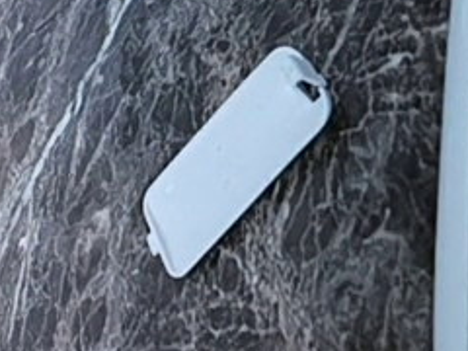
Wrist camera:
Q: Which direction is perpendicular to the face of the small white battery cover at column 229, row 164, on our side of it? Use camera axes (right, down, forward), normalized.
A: (-0.68, -0.24, -0.70)
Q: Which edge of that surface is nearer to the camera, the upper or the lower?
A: The lower edge
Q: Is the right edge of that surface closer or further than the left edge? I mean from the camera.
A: Closer
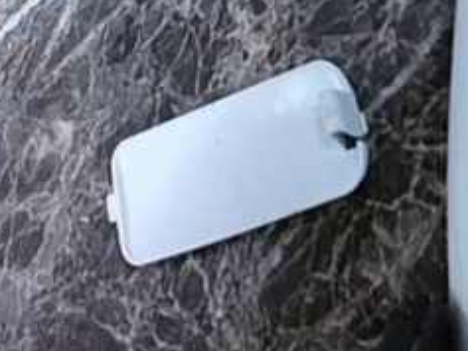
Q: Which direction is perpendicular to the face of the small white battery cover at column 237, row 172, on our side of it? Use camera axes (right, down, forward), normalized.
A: (-0.57, -0.20, -0.80)
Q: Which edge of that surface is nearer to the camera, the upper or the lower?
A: The lower edge
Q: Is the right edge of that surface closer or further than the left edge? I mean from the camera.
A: Closer
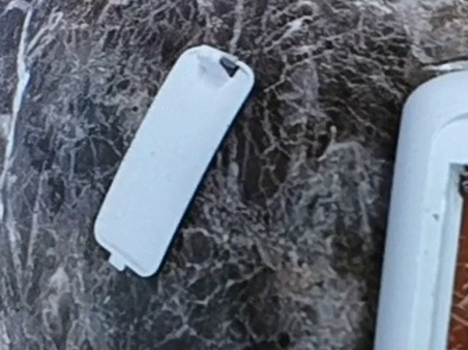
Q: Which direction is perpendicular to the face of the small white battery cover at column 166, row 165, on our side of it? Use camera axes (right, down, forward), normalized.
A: (-0.48, -0.20, -0.86)
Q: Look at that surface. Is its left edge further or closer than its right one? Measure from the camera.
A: Further
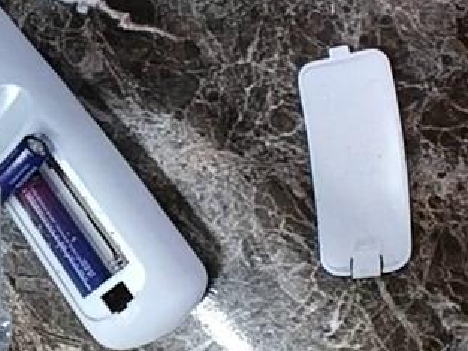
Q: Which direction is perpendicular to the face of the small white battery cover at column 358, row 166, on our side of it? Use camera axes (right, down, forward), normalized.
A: (-0.27, 0.10, -0.96)
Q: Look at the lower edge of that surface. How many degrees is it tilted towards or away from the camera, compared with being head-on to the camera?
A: Away from the camera by 5°
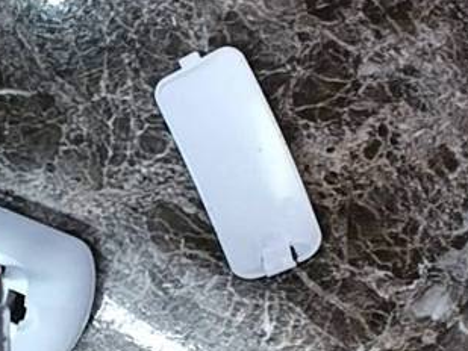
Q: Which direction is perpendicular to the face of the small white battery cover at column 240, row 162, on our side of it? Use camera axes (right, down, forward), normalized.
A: (-0.12, 0.10, -0.99)
